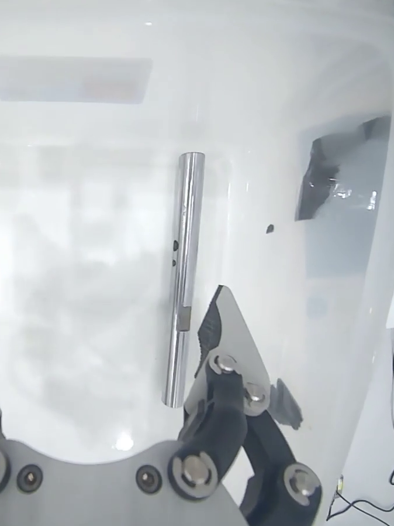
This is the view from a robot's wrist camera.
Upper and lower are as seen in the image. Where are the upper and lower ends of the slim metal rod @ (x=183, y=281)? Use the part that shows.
(x=192, y=152) and (x=172, y=407)
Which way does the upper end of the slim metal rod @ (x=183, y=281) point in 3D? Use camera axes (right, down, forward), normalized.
x=0.07, y=-0.99, z=-0.12
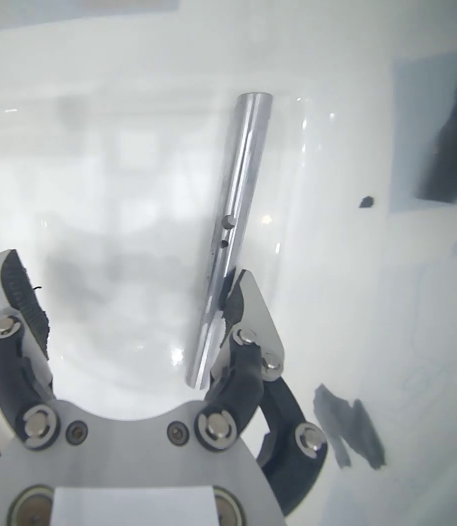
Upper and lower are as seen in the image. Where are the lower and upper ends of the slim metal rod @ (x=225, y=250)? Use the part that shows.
(x=196, y=388) and (x=254, y=92)
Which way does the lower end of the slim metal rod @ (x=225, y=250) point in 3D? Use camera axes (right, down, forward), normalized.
x=-0.18, y=0.93, z=0.31
